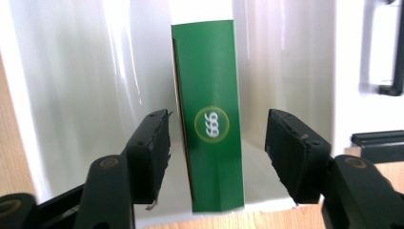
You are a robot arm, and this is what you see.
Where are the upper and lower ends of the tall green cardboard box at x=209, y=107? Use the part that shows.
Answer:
x=198, y=0 and x=220, y=211
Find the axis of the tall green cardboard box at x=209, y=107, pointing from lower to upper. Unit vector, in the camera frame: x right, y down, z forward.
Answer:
(-0.11, -0.98, -0.17)
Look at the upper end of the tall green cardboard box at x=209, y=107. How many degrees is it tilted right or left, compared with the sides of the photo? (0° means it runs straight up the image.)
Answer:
left by 6 degrees
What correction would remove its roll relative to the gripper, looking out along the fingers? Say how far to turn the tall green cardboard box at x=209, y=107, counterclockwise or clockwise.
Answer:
turn it clockwise by 7 degrees
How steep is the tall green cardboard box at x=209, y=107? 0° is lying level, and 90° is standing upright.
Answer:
1 degree
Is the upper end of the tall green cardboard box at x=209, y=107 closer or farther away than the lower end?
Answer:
closer
